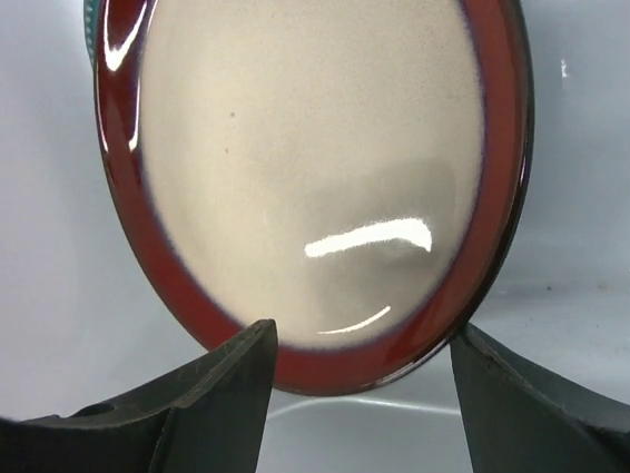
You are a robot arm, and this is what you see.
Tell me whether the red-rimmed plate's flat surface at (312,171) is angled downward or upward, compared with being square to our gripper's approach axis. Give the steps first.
Normal (right, down, forward): [-0.58, 0.13, -0.81]
Fingers: [0.08, -0.71, 0.70]
Result: up
